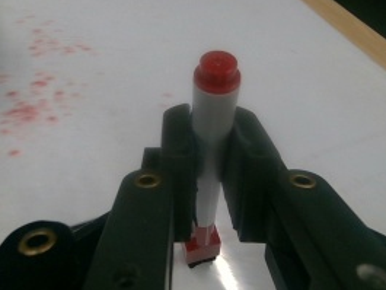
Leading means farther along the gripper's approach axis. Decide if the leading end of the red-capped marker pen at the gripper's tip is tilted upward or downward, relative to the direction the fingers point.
Down
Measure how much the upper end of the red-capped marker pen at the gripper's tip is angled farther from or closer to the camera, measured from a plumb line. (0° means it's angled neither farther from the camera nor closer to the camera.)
4° farther
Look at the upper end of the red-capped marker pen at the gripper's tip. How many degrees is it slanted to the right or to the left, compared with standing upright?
14° left
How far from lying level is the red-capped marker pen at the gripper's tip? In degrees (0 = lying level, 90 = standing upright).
76°
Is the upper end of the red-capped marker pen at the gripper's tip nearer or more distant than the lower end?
Nearer
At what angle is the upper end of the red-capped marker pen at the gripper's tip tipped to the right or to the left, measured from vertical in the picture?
3° right
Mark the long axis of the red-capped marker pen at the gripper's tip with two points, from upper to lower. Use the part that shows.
<216, 51> and <205, 266>
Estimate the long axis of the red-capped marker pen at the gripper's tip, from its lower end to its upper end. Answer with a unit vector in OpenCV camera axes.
[0.00, -0.74, -0.68]
